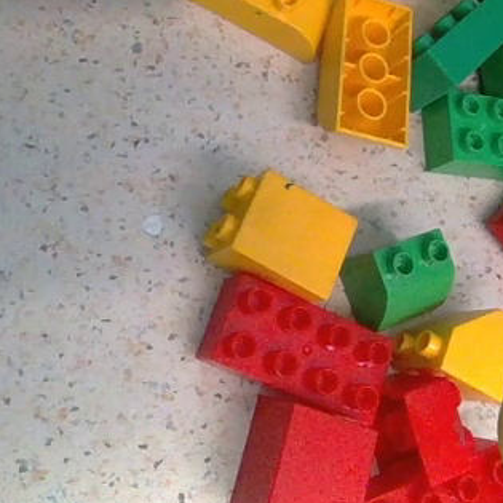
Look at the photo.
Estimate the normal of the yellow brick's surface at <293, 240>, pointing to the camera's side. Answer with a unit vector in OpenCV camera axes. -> [0.35, -0.13, -0.93]
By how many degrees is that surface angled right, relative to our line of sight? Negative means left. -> 24
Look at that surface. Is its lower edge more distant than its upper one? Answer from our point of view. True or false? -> false
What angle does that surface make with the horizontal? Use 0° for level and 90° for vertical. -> 1°
